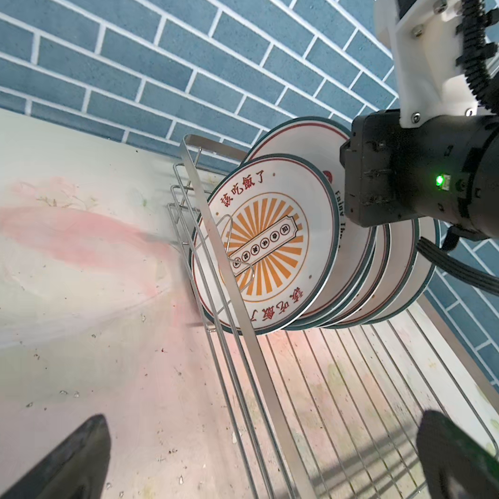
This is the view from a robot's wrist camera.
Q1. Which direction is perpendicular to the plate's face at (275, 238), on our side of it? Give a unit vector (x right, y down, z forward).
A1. [-0.57, -0.27, -0.78]

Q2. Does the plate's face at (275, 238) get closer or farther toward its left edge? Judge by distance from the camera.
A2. Farther

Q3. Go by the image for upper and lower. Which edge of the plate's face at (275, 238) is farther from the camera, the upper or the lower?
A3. Upper

